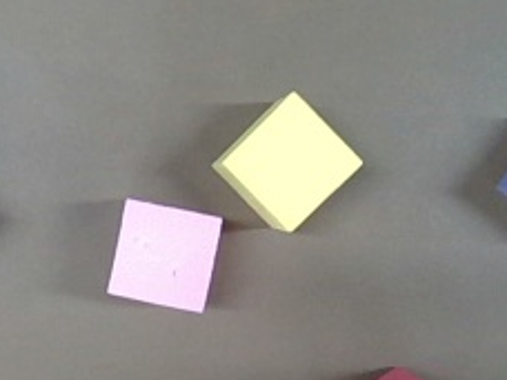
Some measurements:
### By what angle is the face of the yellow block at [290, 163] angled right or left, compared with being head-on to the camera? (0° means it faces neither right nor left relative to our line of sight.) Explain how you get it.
Normal (right, down, forward): x=0.15, y=0.00, z=-0.99
Result: 11° right

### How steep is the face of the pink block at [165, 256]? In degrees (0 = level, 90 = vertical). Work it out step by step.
Normal (right, down, forward): x=0.16, y=0.01, z=-0.99
Up: x=0.15, y=0.00, z=-0.99
Result: 1°

